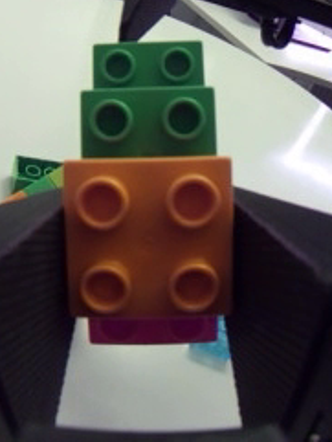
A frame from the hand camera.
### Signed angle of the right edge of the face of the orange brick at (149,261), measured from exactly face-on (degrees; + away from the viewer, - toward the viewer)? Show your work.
Normal (right, down, forward): (-0.04, 0.25, -0.97)
Result: -5

